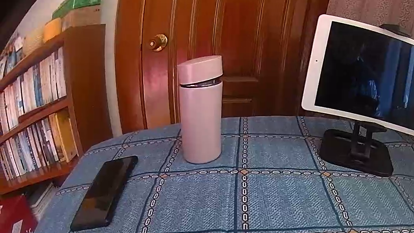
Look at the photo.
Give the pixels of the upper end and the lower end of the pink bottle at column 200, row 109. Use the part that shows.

column 201, row 56 and column 202, row 164

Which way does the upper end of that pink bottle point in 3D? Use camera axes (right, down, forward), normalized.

(-0.04, -0.93, -0.36)

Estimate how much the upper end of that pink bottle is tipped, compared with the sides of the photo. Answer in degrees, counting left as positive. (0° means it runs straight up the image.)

0

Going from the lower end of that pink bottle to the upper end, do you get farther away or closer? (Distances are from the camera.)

Closer.

